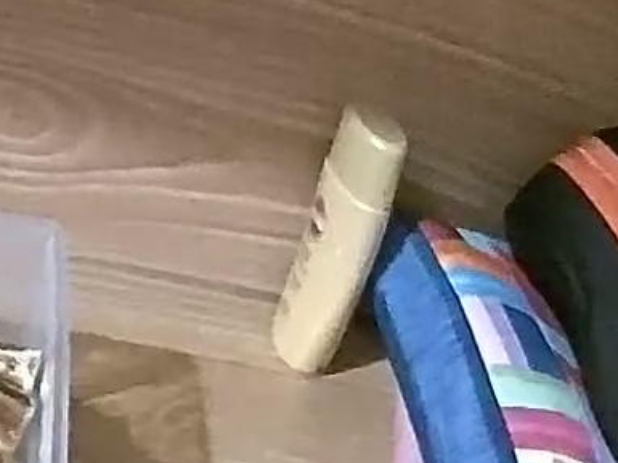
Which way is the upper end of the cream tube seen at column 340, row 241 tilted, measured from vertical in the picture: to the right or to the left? Right
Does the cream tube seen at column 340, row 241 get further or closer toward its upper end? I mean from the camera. Closer
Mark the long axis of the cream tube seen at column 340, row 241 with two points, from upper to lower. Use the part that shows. column 380, row 113 and column 292, row 367
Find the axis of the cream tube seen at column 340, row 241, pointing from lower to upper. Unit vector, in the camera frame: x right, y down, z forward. (0.32, -0.85, -0.43)
